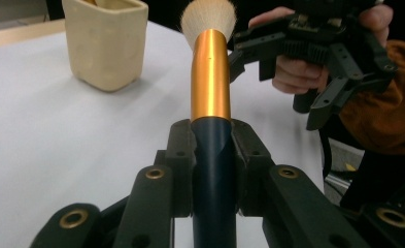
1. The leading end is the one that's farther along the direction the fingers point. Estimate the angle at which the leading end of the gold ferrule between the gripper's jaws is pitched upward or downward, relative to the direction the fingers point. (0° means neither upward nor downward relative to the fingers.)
50 deg up
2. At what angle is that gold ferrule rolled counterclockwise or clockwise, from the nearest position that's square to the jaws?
3 deg CW
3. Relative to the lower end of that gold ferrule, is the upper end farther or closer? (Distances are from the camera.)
farther
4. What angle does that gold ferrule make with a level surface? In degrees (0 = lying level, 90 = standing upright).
28 deg
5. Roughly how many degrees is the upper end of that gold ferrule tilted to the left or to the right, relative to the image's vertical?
0 deg
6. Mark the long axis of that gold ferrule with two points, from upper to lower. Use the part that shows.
(211,29) and (210,120)
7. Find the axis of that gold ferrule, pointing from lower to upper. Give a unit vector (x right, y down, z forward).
(0.02, -0.93, 0.38)
